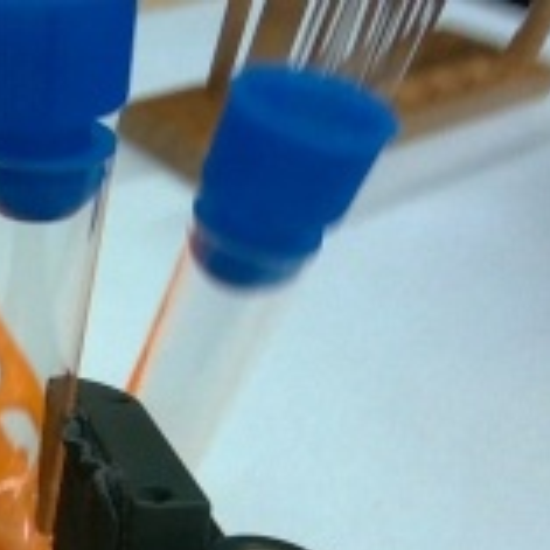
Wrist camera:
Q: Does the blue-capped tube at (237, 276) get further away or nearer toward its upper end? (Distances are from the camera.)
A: Nearer
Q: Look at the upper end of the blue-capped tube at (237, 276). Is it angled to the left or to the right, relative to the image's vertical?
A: Right
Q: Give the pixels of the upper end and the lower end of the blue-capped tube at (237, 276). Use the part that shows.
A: (334, 78) and (153, 447)
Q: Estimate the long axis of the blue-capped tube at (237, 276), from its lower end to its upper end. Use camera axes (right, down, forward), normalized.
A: [0.34, -0.69, -0.64]
